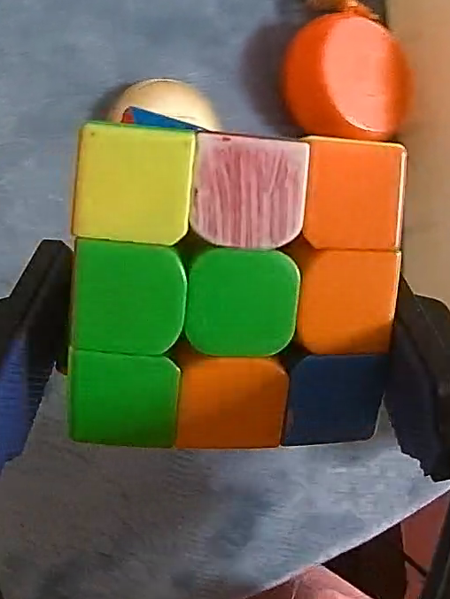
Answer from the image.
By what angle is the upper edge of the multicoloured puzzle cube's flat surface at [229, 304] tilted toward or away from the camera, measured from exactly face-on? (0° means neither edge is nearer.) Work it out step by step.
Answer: Normal (right, down, forward): x=0.14, y=0.26, z=-0.95
Result: Toward the camera by 16 deg
